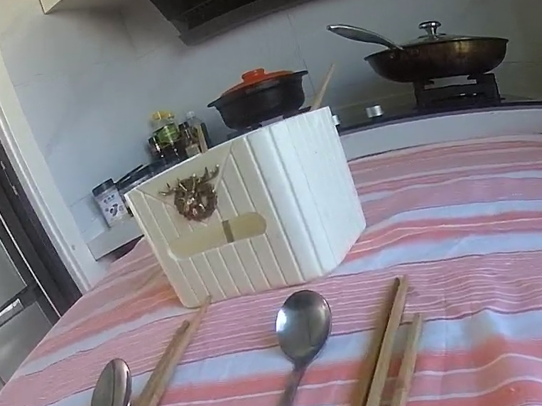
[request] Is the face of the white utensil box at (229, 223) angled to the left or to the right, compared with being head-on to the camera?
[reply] Left.
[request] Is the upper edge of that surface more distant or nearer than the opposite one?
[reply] Nearer.
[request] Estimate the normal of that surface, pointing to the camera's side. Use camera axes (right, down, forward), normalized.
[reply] x=-0.41, y=0.34, z=-0.85
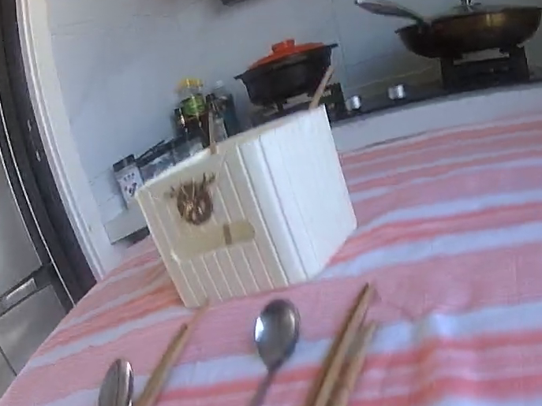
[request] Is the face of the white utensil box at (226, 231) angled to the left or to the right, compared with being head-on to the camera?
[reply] Left.
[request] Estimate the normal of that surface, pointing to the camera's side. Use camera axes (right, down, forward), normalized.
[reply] x=-0.47, y=0.36, z=-0.81
